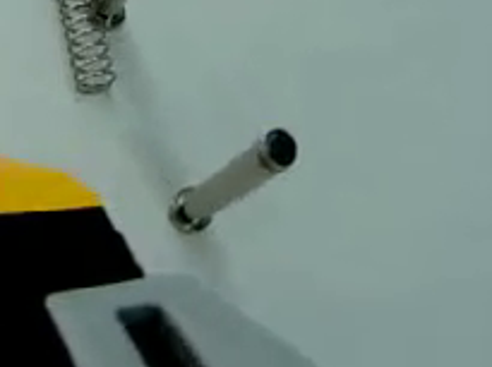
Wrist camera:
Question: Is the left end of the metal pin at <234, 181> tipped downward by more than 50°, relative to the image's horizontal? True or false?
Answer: false

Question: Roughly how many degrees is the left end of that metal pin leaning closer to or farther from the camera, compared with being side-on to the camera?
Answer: farther by 56°

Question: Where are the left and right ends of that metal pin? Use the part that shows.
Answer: <172, 221> and <293, 138>

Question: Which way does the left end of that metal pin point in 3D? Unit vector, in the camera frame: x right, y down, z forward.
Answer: [-0.50, 0.31, 0.81]

